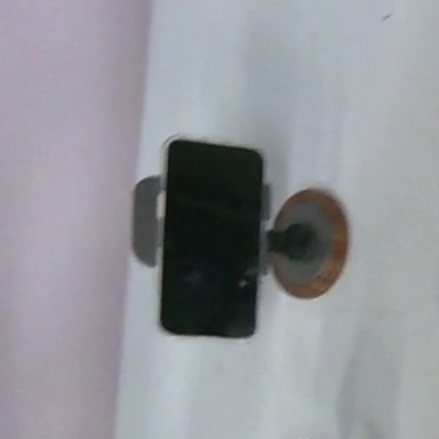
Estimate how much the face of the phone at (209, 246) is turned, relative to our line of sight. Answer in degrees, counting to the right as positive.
-8
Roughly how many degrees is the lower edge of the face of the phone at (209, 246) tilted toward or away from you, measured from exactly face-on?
6 deg toward
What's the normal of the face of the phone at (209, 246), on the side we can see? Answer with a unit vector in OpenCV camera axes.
(-0.13, -0.14, -0.98)
